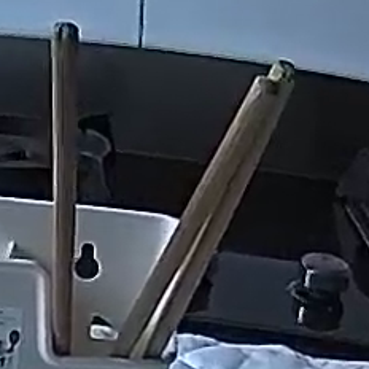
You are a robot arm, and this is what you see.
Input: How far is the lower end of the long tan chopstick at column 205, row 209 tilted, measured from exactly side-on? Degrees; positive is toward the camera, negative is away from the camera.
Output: -41
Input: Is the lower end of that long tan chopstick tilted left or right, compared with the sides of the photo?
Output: Left
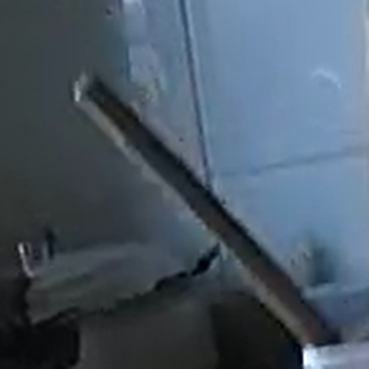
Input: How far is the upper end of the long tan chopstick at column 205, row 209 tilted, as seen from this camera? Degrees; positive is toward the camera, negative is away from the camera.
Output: 3
